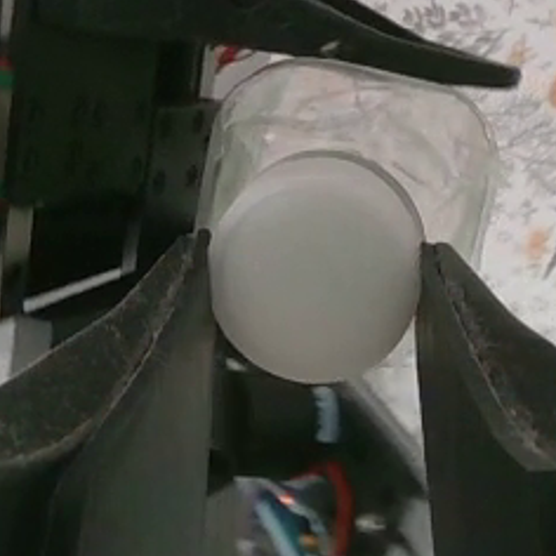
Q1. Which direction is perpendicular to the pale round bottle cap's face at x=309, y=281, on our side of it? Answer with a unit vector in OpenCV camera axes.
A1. (-0.09, 0.31, -0.95)

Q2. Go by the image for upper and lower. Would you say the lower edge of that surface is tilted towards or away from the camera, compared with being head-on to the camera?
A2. Away.

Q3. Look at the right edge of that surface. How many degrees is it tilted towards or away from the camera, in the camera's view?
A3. Towards by 3 degrees.

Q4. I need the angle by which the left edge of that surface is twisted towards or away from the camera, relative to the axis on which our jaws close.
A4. Away by 2 degrees.

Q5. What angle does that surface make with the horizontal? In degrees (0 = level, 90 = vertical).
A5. 60 degrees.

